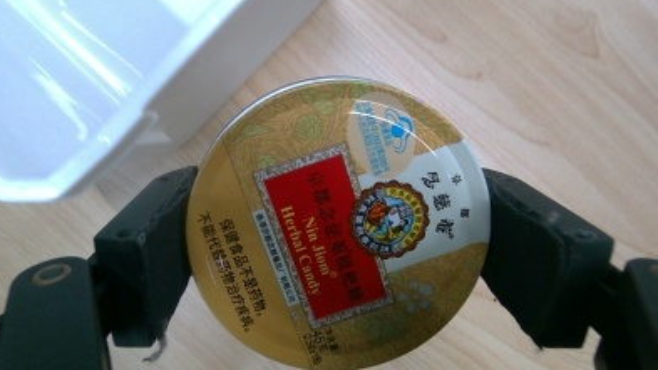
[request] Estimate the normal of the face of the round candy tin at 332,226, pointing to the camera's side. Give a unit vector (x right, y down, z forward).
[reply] (0.09, 0.20, -0.97)
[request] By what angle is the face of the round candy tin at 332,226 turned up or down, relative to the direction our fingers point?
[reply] up by 9 degrees
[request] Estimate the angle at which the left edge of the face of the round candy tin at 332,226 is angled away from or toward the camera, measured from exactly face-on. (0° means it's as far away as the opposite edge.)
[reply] toward the camera by 6 degrees
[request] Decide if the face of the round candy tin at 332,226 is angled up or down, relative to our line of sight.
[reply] down
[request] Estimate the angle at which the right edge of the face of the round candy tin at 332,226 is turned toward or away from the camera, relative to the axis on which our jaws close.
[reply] away from the camera by 1 degree
